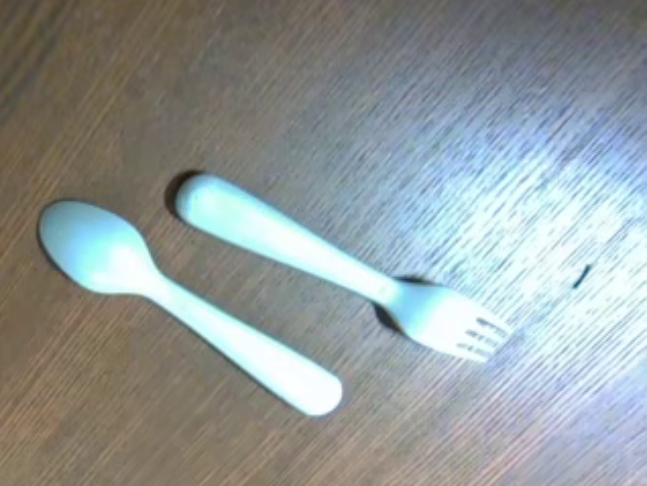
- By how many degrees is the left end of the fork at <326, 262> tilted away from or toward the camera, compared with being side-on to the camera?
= 25 degrees toward the camera
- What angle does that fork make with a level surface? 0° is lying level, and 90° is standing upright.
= 0 degrees
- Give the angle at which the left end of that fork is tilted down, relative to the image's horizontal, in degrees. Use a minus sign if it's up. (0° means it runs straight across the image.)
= -26
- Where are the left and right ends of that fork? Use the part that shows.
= <179, 189> and <499, 348>
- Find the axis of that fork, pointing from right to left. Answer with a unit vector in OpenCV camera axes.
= (-0.80, -0.46, -0.39)
